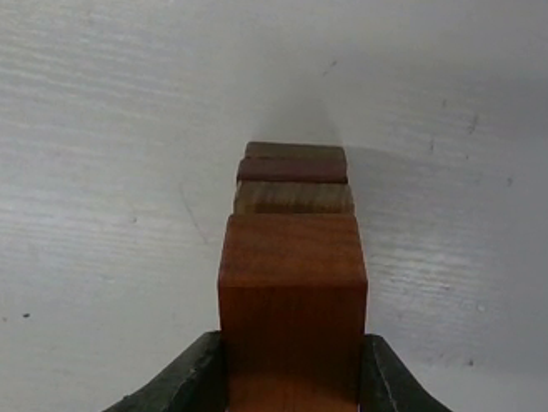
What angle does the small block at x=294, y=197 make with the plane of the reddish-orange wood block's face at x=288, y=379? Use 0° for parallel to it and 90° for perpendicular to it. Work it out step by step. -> Ends: right x=354, y=198; left x=233, y=197
Axis, left to right (right, down, forward): x=1.00, y=0.00, z=-0.02
Other normal: x=-0.04, y=0.39, z=-0.92
Result: 1°
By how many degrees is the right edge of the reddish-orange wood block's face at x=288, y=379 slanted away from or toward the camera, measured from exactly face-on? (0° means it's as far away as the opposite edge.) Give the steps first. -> Normal (right, down, forward): x=-0.04, y=0.39, z=-0.92
Result: toward by 1°
